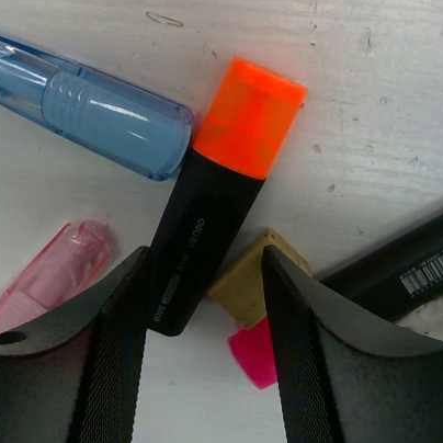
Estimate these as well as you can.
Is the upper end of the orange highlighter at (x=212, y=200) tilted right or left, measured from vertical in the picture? right
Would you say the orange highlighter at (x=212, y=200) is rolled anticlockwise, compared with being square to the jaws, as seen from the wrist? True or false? false
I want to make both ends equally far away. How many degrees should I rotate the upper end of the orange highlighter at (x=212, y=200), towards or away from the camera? turn it away from the camera by 23 deg
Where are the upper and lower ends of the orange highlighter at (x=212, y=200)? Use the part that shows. (x=267, y=70) and (x=158, y=331)
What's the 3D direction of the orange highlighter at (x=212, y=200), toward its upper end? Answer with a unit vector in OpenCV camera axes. x=0.37, y=-0.84, z=-0.39
